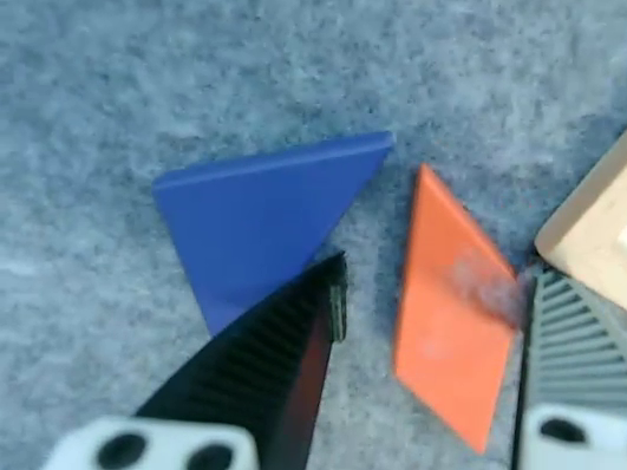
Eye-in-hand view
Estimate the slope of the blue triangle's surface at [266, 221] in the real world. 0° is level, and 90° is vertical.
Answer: 3 degrees
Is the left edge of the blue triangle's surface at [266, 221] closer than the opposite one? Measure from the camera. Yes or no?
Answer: no
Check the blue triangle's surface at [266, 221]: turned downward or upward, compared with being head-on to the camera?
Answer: downward
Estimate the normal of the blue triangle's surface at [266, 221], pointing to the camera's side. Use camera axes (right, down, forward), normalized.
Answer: [-0.12, 0.51, -0.85]
